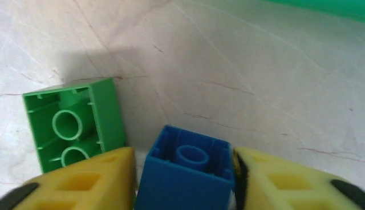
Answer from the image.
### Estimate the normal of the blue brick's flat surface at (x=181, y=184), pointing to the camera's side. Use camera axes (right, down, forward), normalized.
x=-0.11, y=0.13, z=-0.99

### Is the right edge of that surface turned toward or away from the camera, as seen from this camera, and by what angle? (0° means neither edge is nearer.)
toward the camera by 7 deg

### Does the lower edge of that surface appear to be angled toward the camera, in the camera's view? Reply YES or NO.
NO

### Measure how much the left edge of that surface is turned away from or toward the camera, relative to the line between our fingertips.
away from the camera by 6 deg

